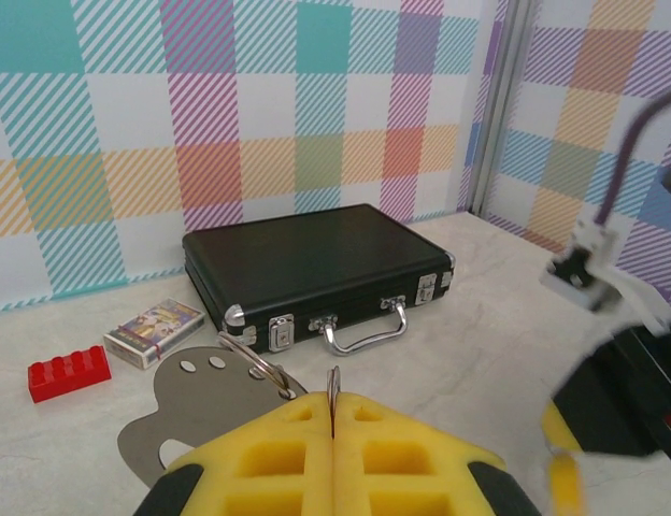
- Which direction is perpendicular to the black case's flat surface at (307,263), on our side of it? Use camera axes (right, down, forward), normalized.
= (0.07, -0.87, -0.48)
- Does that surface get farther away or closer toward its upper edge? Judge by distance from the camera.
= farther away
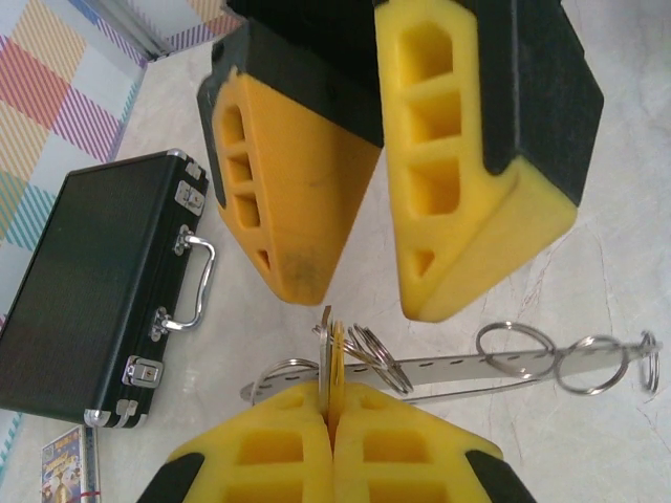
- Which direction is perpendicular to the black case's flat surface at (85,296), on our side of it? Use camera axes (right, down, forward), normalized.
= (-0.39, -0.39, -0.84)
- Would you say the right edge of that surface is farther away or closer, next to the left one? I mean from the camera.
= closer
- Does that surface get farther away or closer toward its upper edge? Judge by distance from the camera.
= farther away
